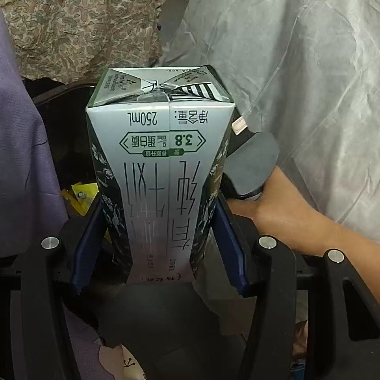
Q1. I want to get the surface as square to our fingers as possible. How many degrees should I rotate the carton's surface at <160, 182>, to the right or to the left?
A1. Turn it left by 2°.

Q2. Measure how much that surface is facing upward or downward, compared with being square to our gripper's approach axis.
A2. Down by 11°.

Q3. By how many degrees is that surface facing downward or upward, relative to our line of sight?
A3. Down by 38°.

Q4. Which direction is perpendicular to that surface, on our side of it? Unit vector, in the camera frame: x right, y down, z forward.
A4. (0.15, 0.63, -0.76)

